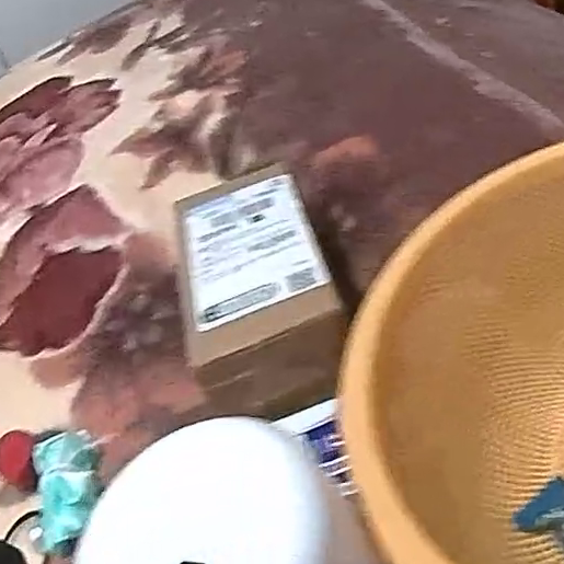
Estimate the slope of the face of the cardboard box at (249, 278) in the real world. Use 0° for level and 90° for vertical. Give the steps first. Normal (right, down, forward): (-0.30, -0.73, -0.62)
Up: (-0.37, -0.68, -0.63)
Result: 5°
